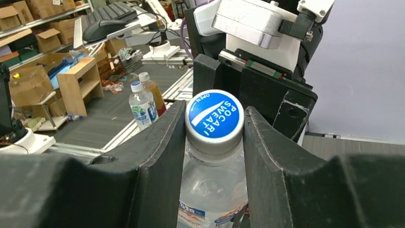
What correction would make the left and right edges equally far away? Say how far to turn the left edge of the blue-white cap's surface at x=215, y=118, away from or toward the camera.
Turn it toward the camera by 1°.
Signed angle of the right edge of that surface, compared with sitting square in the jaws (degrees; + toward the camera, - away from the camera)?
0
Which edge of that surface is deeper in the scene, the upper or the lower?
The upper edge.
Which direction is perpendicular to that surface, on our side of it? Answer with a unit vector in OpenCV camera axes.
x=-0.05, y=-0.36, z=-0.93
